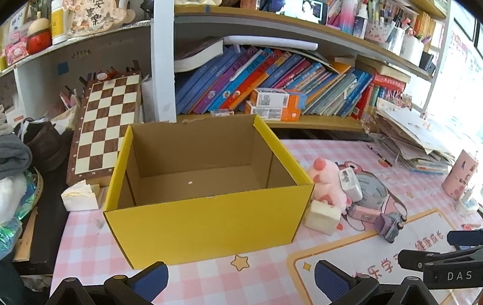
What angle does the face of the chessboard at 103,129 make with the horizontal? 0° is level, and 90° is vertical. 29 deg
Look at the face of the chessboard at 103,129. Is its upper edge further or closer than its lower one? Further
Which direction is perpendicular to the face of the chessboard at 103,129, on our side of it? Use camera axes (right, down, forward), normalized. x=0.19, y=-0.49, z=-0.85
